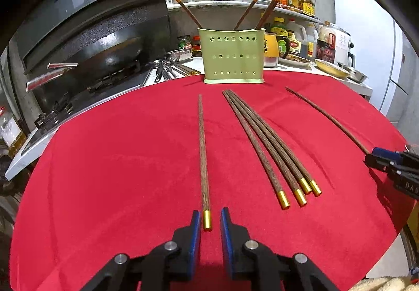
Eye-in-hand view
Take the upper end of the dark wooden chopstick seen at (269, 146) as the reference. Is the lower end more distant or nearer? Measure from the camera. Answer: nearer
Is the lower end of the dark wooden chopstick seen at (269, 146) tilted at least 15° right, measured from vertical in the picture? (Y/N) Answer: Y
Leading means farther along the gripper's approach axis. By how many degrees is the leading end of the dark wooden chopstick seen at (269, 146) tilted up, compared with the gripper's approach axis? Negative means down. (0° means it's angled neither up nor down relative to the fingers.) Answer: 35
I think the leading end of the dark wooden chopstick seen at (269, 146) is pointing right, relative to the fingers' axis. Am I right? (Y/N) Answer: N
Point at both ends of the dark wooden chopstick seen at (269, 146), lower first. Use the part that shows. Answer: (304, 205) and (226, 91)
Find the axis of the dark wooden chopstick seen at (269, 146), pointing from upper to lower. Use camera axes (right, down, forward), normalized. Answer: [0.21, 0.63, -0.75]
